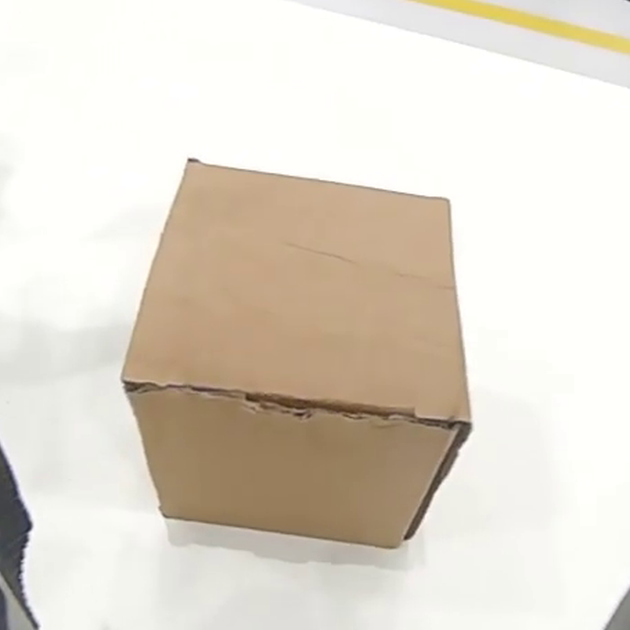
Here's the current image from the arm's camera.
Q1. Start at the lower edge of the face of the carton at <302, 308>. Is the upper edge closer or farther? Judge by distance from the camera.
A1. farther

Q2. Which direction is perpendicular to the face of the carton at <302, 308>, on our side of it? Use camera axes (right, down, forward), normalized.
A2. [0.05, -0.60, -0.80]

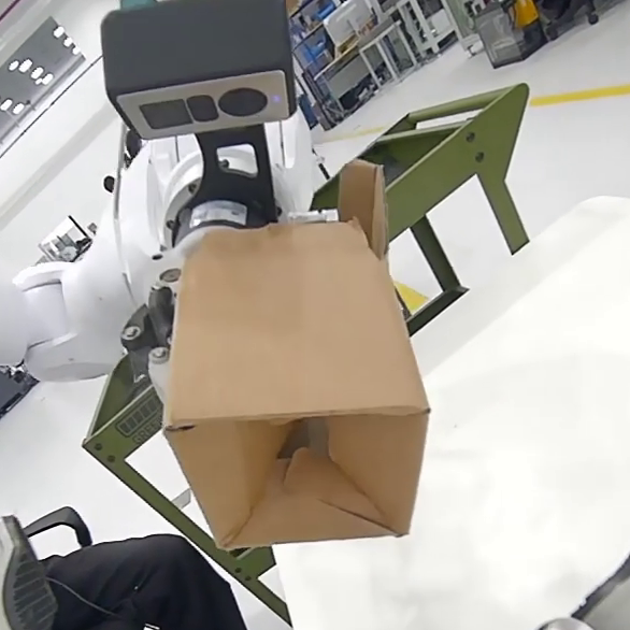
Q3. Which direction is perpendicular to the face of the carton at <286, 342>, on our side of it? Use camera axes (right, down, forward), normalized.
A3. [0.01, -0.81, -0.59]

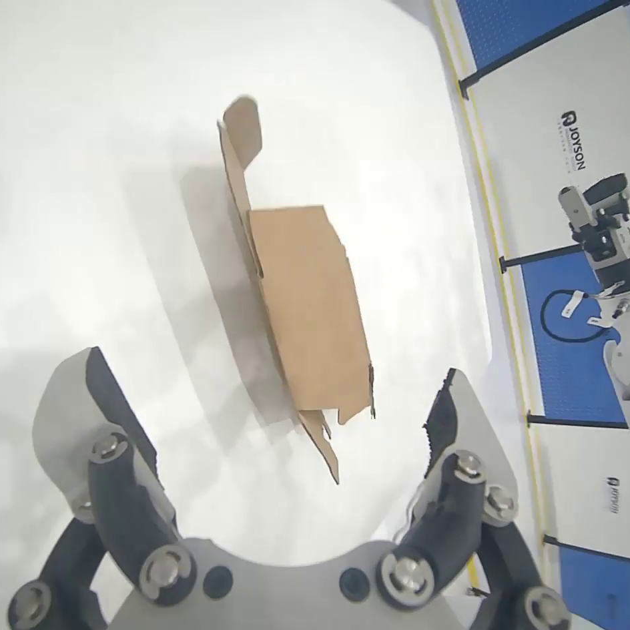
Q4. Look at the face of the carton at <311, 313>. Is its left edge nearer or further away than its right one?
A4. nearer

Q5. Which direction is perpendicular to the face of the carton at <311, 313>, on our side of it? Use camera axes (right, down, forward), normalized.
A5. [0.70, -0.06, -0.71]

